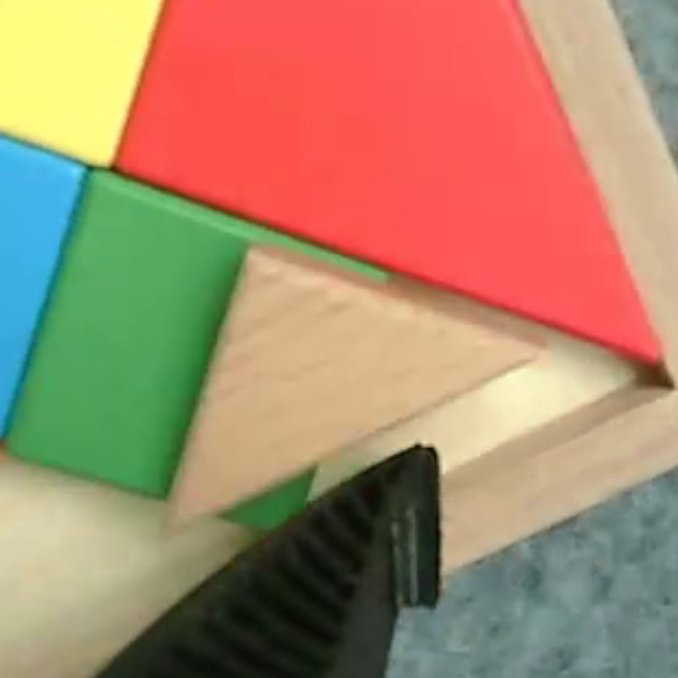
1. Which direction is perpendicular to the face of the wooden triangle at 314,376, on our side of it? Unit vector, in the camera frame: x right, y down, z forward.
[-0.01, 0.28, -0.96]
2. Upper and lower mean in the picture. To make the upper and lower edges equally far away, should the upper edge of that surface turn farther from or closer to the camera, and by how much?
Turn it farther from the camera by 18 degrees
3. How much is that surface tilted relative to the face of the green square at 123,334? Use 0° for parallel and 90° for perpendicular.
3 degrees
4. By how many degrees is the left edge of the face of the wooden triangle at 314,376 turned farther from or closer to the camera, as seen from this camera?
Farther from the camera by 2 degrees
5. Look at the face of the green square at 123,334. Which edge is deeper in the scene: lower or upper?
The lower edge
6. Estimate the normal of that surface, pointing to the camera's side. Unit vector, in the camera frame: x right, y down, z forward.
[-0.04, 0.24, -0.97]
